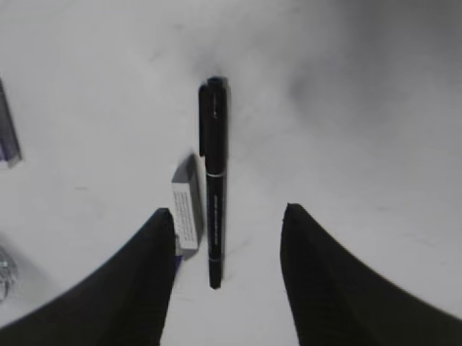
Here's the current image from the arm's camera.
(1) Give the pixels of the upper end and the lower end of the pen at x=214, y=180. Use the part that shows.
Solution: x=211, y=77 and x=217, y=288
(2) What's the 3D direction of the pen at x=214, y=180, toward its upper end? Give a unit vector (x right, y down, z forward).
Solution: (0.00, -0.85, -0.53)
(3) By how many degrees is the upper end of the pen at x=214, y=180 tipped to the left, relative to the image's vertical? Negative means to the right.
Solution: 1
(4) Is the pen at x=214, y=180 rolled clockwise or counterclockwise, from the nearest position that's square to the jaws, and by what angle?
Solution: 0°
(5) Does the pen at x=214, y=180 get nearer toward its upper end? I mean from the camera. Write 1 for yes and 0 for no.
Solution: 1
